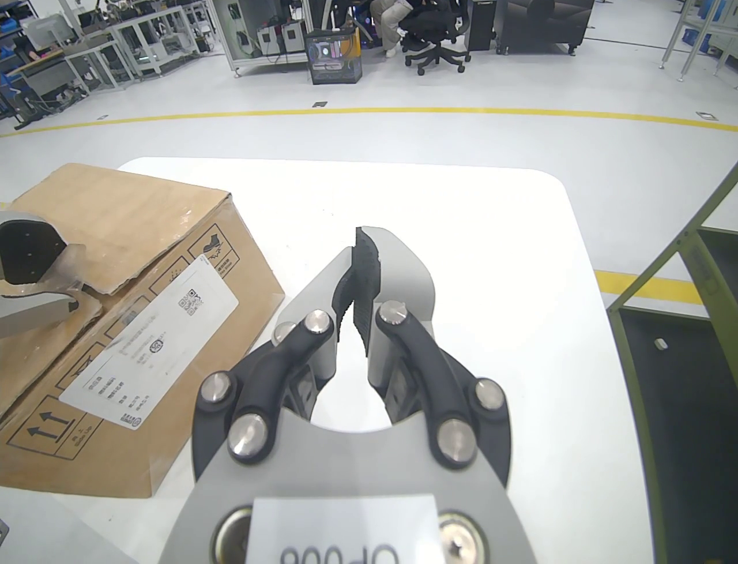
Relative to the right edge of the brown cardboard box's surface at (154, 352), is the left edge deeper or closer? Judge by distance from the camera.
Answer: closer
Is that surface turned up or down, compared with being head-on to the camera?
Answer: down
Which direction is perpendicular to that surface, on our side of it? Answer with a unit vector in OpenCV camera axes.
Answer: x=0.92, y=0.27, z=-0.29
